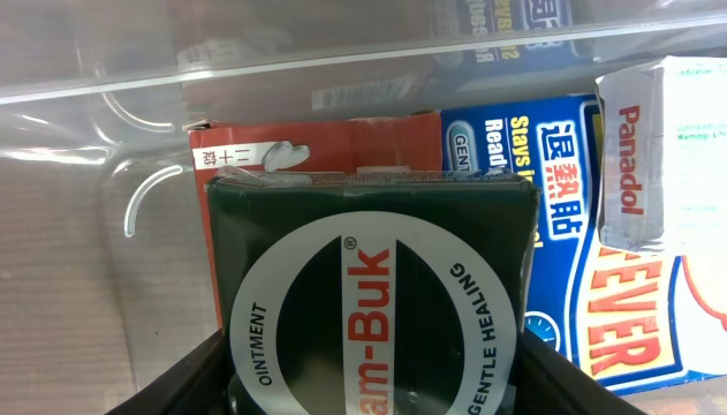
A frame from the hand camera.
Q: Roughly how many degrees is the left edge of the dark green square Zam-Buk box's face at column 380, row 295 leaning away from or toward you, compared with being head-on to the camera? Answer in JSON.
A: {"direction": "none", "degrees": 0}
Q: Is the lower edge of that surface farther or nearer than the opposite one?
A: farther
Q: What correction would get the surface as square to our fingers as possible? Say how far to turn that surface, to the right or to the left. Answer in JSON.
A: {"turn": "right", "degrees": 3}
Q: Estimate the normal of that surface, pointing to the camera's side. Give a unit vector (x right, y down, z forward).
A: x=-0.04, y=0.18, z=-0.98
